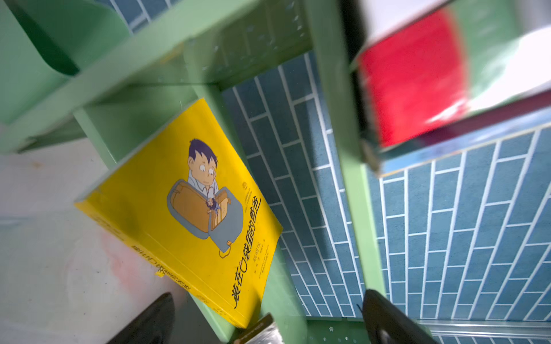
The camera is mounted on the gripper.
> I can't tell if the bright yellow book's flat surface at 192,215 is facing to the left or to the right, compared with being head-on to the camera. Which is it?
to the right
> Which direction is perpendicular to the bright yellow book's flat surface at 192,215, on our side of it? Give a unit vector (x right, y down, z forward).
x=0.91, y=-0.20, z=-0.36
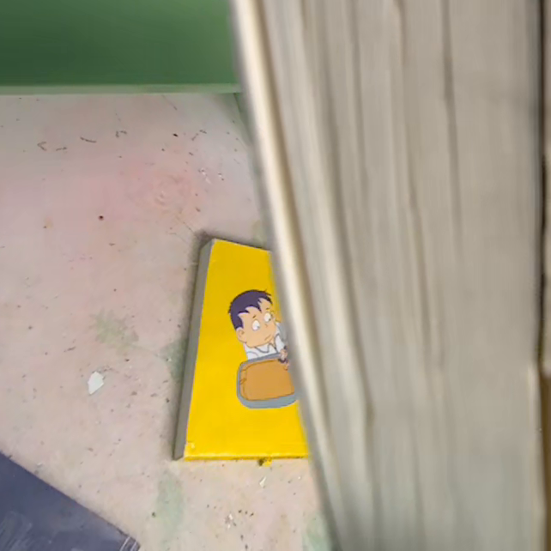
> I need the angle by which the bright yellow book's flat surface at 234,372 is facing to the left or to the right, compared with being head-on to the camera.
32° to the right
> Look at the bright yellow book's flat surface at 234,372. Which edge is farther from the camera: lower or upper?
the upper edge
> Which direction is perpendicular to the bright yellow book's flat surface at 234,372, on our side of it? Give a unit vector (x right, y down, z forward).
x=0.56, y=-0.30, z=-0.77
